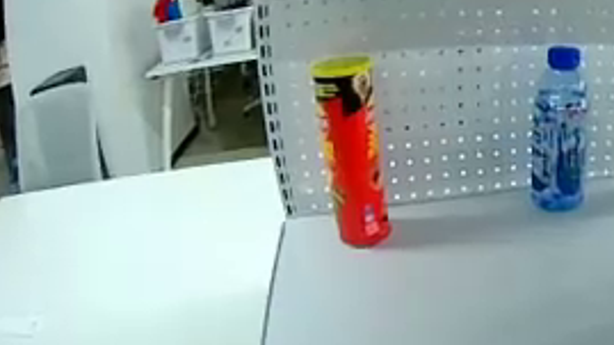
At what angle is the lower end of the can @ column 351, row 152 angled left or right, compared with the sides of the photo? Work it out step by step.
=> Ends: lower column 367, row 246; upper column 343, row 57
Result: 7 deg right
